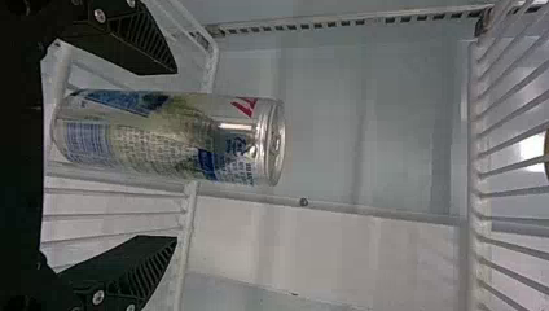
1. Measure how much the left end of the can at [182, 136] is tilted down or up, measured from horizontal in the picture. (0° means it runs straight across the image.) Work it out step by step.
Ends: left [51, 125]; right [285, 144]
Result: Up by 5°
